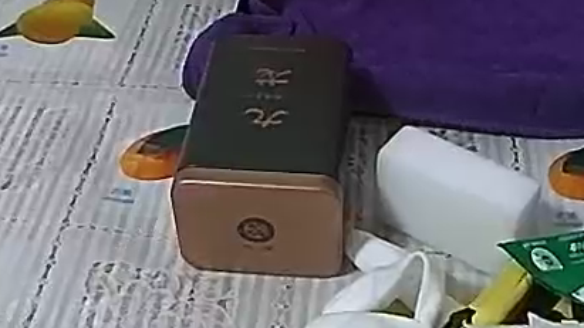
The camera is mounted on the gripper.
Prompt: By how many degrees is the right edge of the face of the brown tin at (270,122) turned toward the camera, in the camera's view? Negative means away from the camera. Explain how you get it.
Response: Normal (right, down, forward): (-0.04, -0.72, -0.69)
Result: 4

